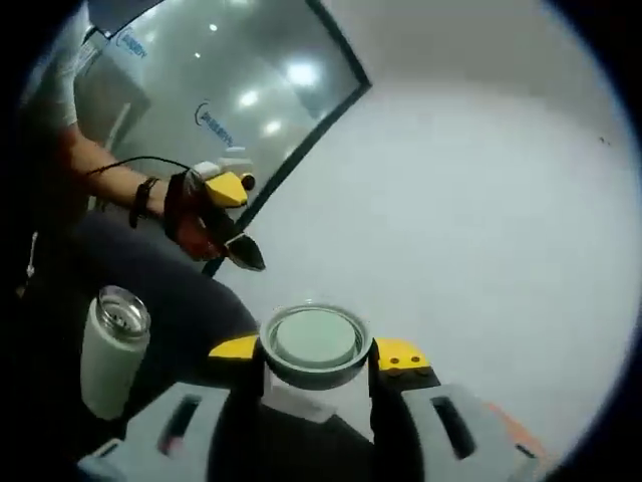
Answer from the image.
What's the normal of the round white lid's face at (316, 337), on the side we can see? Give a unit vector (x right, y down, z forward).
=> (0.02, -0.95, -0.31)
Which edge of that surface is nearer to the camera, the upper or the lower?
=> the lower edge
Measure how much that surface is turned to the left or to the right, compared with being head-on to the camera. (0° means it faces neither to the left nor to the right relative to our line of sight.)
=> 1° to the right
